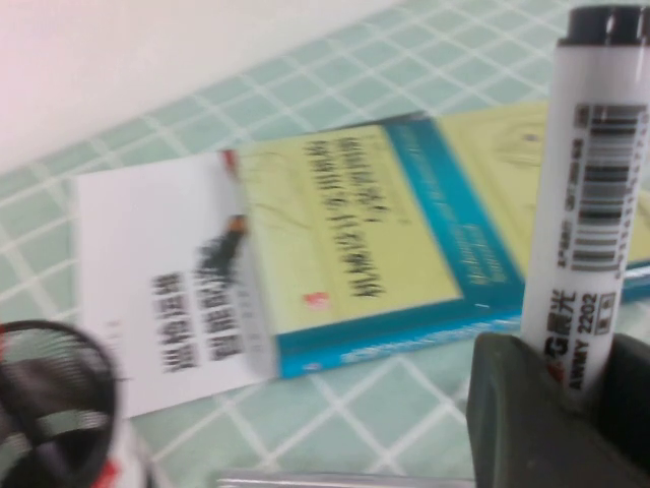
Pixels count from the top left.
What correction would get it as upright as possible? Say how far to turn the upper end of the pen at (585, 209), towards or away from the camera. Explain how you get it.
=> Ends: upper (610, 6); lower (560, 400)
Axis, lower to upper (right, down, forward): (0.00, -0.96, -0.28)
Up: (-0.01, -0.66, -0.75)
Result: turn it towards the camera by 29 degrees
